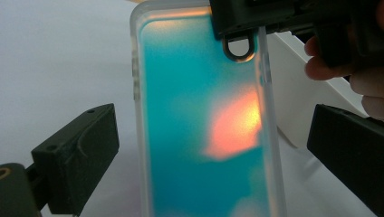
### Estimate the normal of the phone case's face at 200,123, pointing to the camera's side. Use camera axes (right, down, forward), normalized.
(0.06, -0.02, -1.00)

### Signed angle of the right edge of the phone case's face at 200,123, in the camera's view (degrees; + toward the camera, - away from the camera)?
-6

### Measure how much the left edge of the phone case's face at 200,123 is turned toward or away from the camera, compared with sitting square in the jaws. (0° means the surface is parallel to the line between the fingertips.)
toward the camera by 3°

